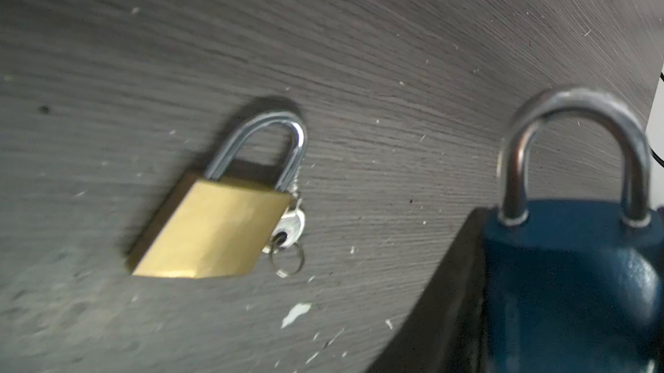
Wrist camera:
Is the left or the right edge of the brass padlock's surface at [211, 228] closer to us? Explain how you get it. Normal (right, down, forward): (0.52, 0.39, -0.76)
Result: The left edge.
